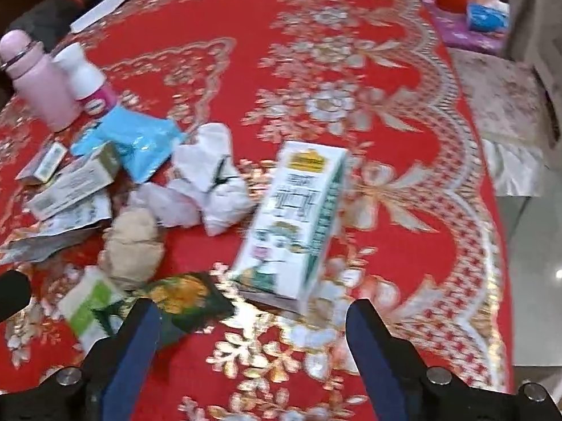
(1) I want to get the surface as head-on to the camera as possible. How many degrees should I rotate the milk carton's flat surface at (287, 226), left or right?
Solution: turn it right by 10 deg
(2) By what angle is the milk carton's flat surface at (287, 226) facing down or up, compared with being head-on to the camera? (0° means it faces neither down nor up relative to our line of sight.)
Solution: up by 29 deg
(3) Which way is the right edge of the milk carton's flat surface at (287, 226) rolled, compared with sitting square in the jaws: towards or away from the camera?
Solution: towards
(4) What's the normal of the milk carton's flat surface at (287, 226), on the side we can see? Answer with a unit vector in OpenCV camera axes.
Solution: [-0.17, -0.51, -0.84]
